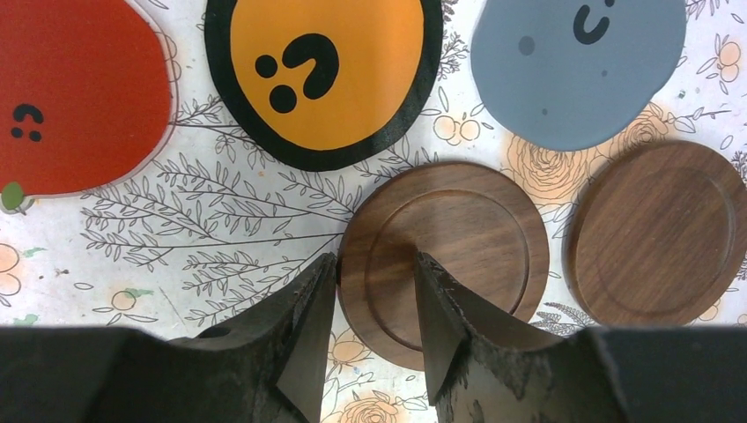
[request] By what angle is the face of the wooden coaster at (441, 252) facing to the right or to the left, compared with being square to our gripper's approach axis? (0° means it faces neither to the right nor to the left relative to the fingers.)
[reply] To the right by 12 degrees
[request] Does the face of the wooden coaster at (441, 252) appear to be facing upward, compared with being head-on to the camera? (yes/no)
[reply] No
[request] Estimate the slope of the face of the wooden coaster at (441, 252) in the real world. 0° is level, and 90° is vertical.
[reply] 1 degree
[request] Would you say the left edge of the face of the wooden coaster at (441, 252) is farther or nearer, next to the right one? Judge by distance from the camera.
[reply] Nearer
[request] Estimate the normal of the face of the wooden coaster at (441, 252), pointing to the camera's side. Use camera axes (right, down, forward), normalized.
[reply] (0.15, 0.20, -0.97)
